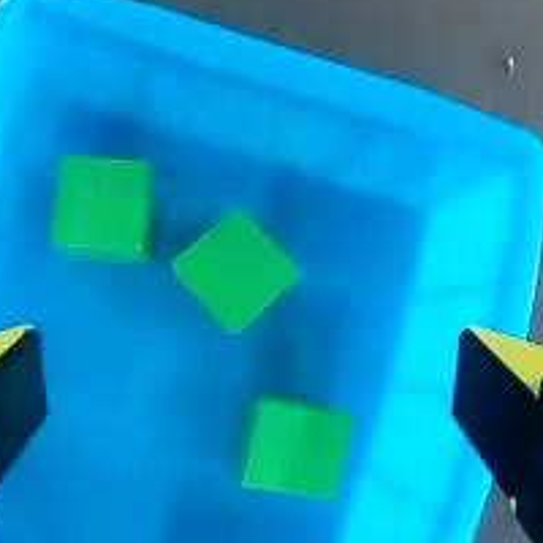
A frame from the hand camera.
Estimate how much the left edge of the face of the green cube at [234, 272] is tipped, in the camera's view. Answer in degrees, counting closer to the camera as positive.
5
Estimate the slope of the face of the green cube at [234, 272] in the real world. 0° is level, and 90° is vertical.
2 degrees
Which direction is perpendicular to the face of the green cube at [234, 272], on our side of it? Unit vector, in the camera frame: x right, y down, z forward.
(0.15, -0.11, -0.98)
